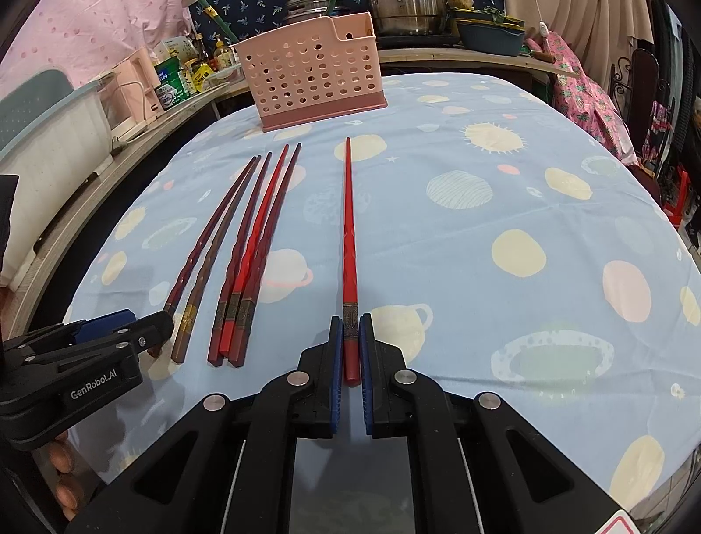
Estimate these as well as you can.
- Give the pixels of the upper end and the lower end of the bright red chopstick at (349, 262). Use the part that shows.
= (347, 137) and (352, 385)
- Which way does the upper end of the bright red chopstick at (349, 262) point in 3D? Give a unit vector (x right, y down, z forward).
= x=-0.01, y=-0.75, z=0.66
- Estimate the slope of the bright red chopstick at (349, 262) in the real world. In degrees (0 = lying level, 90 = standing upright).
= 2°
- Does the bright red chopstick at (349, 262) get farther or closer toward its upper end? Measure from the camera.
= Farther
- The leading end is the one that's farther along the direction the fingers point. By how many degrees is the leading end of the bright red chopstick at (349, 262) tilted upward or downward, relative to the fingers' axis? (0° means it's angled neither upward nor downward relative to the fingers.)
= Upward by 32°
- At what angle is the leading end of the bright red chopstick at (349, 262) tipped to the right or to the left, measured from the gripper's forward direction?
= To the left by 1°
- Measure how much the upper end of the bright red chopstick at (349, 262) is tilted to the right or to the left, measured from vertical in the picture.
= To the left by 1°
